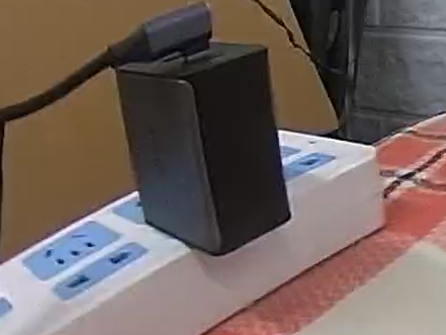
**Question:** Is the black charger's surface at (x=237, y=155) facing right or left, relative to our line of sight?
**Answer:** Right

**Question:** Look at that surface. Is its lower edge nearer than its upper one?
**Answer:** No

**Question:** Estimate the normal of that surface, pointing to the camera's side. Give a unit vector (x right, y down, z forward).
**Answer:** (0.43, 0.17, -0.89)

